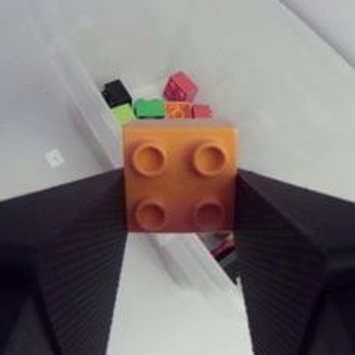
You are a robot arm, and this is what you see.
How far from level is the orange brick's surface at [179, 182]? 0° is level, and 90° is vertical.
37 degrees

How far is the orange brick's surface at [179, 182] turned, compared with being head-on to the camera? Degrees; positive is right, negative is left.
0

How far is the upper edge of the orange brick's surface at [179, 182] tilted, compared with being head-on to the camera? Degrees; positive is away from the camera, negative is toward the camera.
-13

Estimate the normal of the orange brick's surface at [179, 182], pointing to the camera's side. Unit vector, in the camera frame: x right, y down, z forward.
[0.00, 0.21, -0.98]

